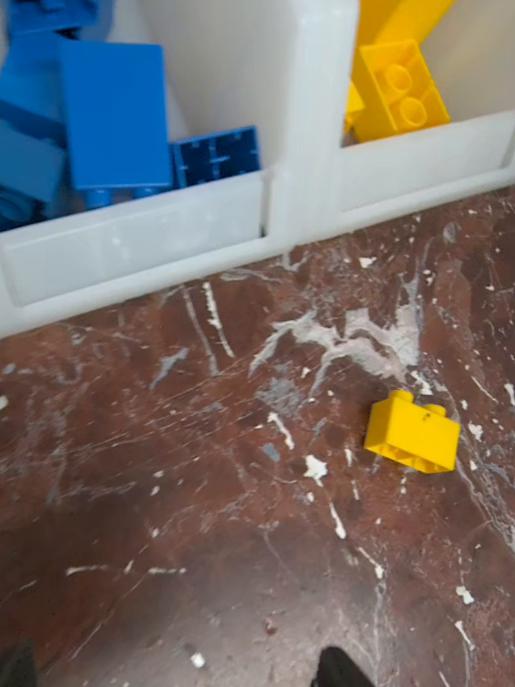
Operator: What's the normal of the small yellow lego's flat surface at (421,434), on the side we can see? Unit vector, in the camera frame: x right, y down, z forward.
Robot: x=0.36, y=-0.28, z=-0.89
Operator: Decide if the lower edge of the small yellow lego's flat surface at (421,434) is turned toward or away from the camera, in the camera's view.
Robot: Toward
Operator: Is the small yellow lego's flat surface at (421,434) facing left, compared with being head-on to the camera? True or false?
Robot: False
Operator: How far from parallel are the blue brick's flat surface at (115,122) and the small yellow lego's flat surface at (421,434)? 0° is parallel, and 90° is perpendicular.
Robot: 16°
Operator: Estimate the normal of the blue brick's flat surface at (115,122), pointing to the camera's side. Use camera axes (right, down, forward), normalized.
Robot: x=0.38, y=0.00, z=-0.93
